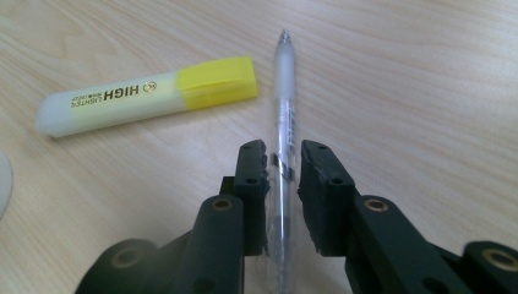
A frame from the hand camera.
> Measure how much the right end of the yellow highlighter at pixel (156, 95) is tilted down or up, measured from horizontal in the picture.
13° up
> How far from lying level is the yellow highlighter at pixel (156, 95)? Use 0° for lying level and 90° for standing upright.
0°
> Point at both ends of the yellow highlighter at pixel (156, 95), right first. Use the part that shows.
(254, 73) and (33, 122)
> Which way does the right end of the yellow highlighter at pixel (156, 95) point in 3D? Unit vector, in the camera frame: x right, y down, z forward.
x=0.98, y=-0.22, z=0.01
